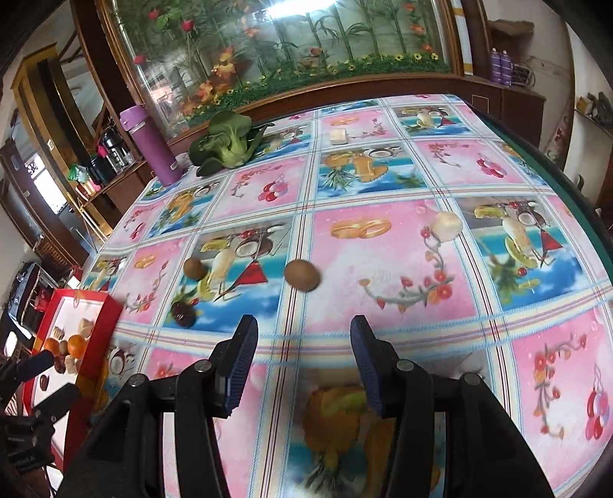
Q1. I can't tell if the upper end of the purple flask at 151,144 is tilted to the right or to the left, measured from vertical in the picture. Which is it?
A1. to the left

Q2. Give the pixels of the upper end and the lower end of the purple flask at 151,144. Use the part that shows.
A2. 129,106 and 175,182

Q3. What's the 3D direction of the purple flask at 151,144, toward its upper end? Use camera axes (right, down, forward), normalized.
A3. [-0.28, -0.66, -0.70]

